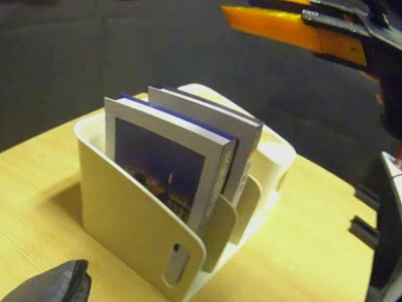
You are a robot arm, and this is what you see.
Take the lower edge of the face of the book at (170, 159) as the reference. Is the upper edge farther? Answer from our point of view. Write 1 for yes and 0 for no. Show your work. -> Normal (right, down, forward): x=-0.52, y=0.27, z=-0.81
Result: 0
